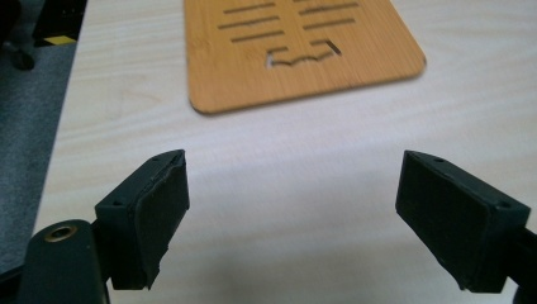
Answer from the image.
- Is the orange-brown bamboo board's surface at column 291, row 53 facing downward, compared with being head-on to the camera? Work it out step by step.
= Normal (right, down, forward): (-0.04, -0.45, -0.89)
Result: No.
